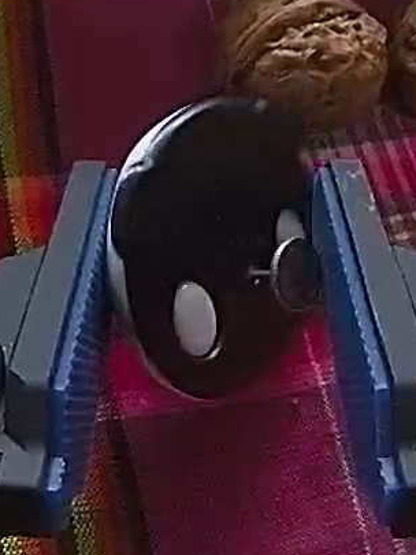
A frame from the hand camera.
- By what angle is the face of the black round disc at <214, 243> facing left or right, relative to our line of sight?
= Right by 26°.
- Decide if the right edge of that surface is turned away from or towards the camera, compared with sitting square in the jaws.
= Away.
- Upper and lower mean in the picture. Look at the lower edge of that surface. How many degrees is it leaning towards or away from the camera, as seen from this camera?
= Away by 3°.
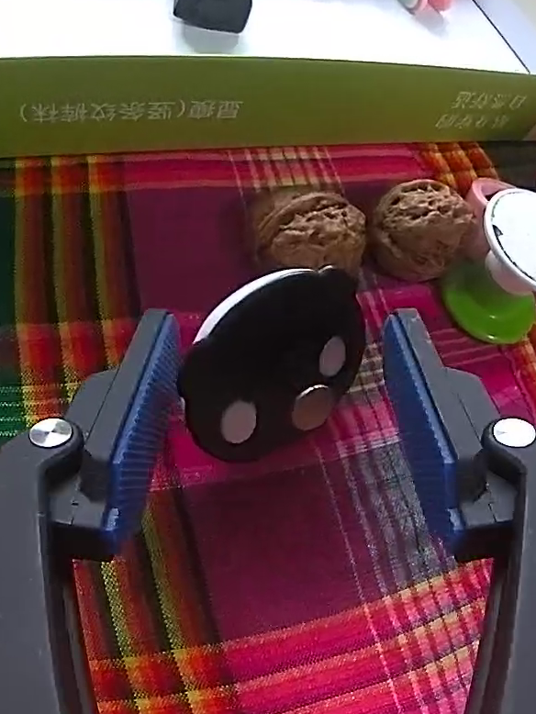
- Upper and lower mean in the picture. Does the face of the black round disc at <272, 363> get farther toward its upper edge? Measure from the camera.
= No.
